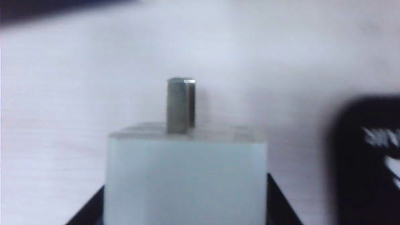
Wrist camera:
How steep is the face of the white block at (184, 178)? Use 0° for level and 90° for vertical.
13°.
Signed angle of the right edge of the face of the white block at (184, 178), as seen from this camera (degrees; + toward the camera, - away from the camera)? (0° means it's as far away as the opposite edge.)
8
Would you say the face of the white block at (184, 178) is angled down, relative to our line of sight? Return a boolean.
True
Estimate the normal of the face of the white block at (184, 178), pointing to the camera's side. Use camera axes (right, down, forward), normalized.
[-0.09, 0.08, -0.99]
